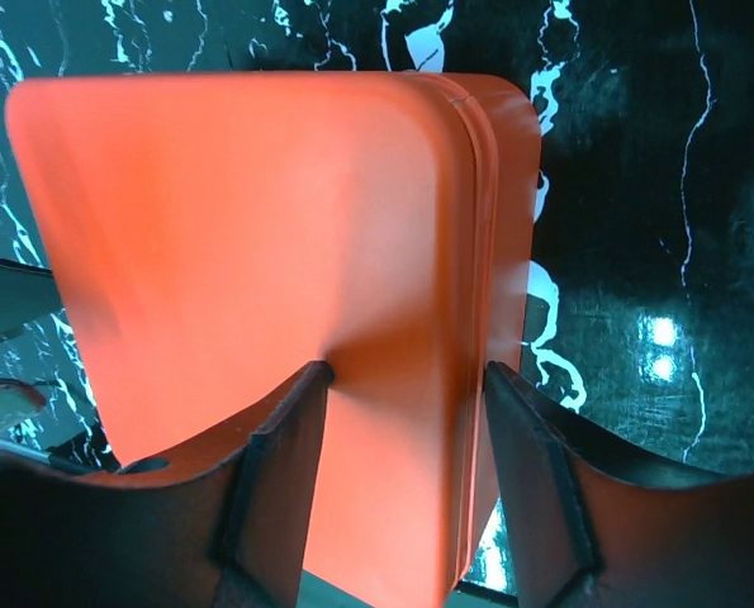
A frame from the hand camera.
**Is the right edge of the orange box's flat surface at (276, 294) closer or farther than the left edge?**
Closer

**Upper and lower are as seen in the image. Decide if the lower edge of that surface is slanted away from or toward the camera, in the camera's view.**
Away

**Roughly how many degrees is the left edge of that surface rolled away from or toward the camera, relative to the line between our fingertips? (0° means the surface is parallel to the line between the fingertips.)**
Away by 28°

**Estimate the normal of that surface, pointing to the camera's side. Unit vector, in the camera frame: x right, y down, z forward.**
[-0.52, 0.35, -0.78]

